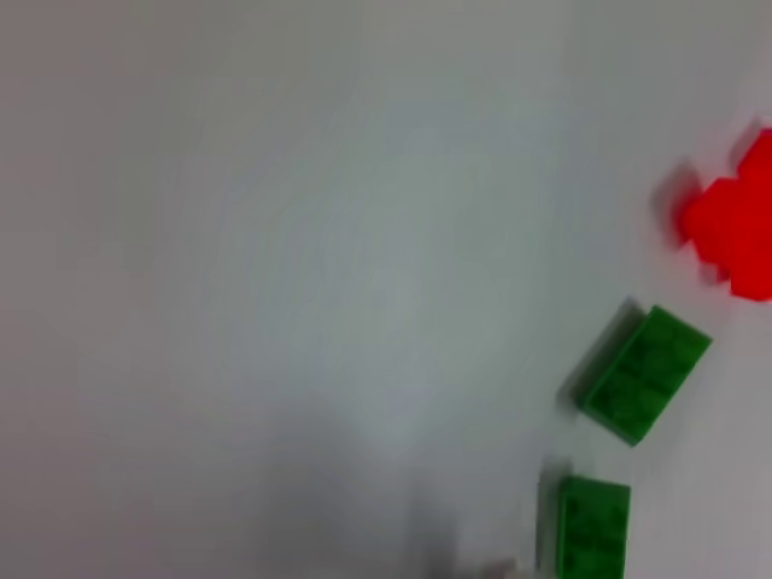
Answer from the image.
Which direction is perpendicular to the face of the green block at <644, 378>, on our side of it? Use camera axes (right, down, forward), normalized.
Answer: x=-0.03, y=-0.27, z=-0.96
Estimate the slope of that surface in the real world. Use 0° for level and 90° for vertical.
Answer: 45 degrees
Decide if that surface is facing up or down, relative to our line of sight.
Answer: up
